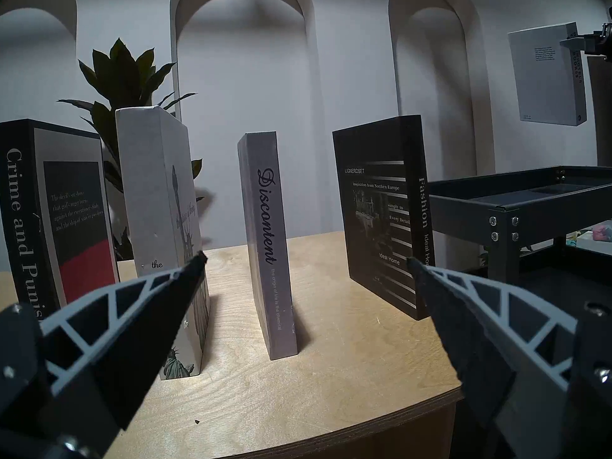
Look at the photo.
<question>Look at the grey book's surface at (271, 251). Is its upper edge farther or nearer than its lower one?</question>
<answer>Nearer</answer>
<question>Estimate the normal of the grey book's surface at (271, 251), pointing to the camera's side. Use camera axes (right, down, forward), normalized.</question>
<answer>(0.22, 0.21, -0.95)</answer>
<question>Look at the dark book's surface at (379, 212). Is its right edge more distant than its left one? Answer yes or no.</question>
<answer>No</answer>
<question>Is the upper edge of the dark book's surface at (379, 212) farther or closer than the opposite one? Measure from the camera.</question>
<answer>Closer</answer>
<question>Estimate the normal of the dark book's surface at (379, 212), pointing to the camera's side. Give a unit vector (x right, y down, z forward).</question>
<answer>(-0.92, 0.21, -0.33)</answer>
